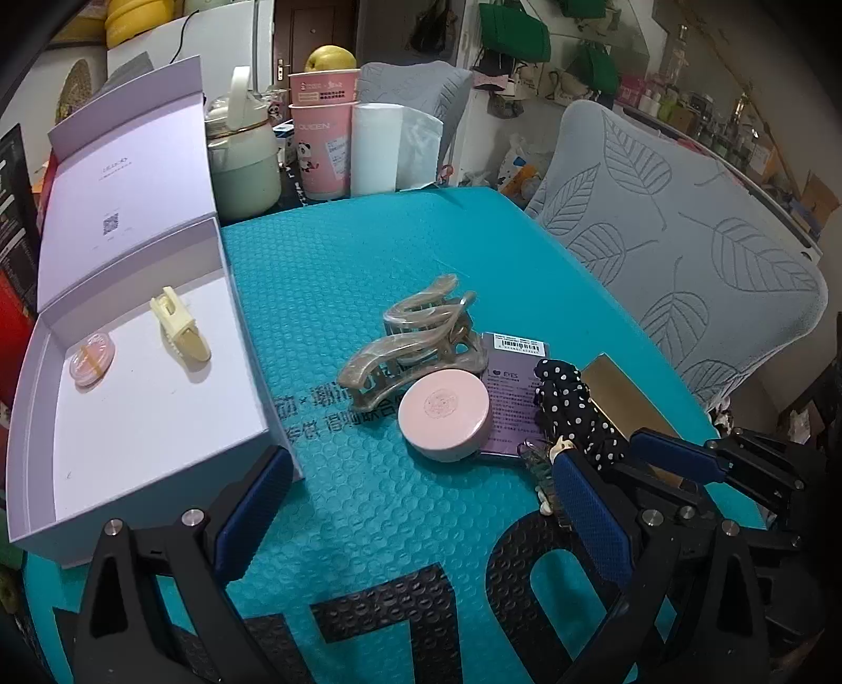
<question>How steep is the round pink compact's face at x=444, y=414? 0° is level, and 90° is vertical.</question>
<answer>22 deg</answer>
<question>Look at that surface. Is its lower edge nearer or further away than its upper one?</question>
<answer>Nearer</answer>
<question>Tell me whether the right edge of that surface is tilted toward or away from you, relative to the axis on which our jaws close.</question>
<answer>Toward</answer>
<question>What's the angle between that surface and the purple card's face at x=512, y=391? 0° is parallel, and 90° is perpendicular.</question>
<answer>22 deg</answer>
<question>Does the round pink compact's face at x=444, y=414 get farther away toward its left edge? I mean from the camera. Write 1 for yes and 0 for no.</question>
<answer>1</answer>
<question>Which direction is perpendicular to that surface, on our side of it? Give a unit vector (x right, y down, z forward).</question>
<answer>(-0.28, -0.64, -0.72)</answer>
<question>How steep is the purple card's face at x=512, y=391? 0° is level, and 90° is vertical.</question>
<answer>1 deg</answer>
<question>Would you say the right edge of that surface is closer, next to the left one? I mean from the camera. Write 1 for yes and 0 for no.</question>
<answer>0</answer>
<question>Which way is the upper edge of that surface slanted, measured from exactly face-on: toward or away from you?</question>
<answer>Away</answer>
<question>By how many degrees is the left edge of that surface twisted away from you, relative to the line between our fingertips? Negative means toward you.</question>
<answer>-4</answer>
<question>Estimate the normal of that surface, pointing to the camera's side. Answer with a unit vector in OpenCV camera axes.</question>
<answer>(0.10, -0.65, -0.76)</answer>
